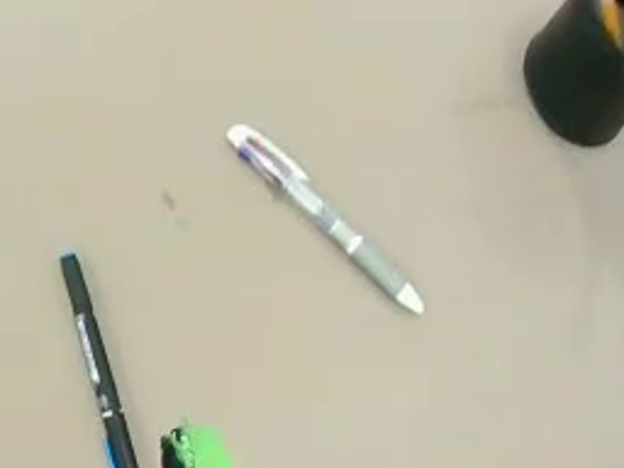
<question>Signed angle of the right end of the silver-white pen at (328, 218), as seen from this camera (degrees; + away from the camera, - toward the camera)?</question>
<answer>-2</answer>
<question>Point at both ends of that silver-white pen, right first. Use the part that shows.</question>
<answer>(420, 312) and (232, 127)</answer>
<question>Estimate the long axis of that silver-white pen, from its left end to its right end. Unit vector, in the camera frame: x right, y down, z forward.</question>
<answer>(0.73, 0.69, -0.04)</answer>
